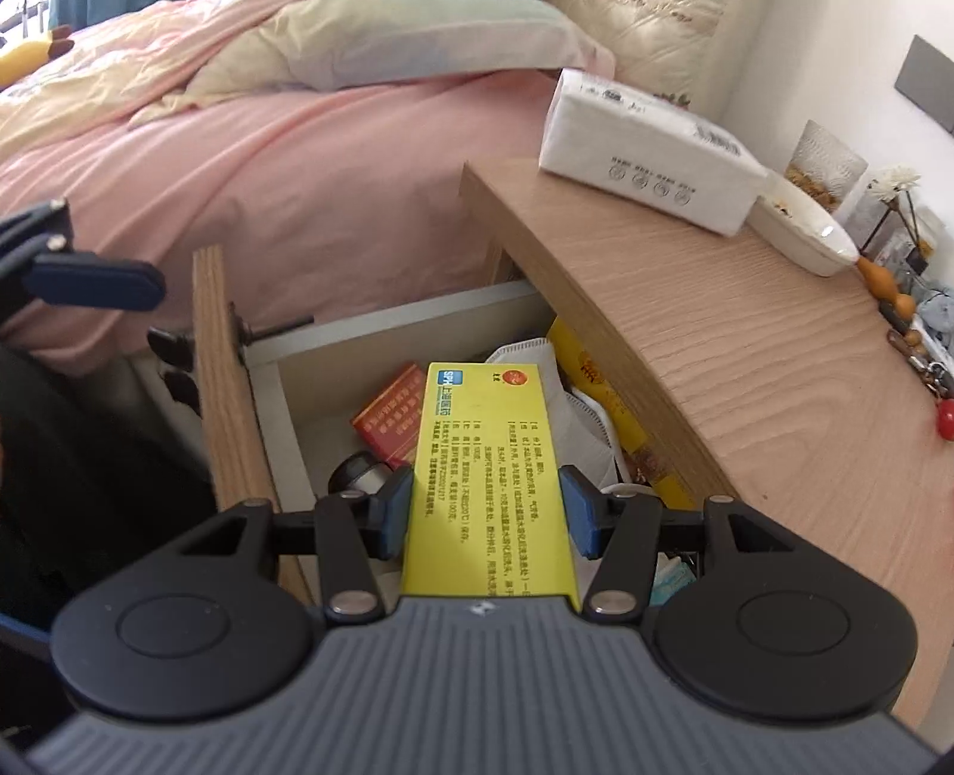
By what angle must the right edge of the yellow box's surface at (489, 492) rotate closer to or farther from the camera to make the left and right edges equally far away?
turn it 2° closer to the camera
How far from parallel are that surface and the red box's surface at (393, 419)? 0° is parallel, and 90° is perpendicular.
27°
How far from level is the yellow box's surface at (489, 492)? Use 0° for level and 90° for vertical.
18°
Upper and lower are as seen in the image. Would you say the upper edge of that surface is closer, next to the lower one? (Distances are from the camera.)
no
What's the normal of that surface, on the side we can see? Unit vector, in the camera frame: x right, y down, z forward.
x=0.01, y=-0.78, z=-0.63
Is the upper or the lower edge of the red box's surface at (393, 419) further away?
the upper edge
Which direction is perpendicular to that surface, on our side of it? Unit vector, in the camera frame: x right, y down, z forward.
x=0.11, y=-0.42, z=-0.90
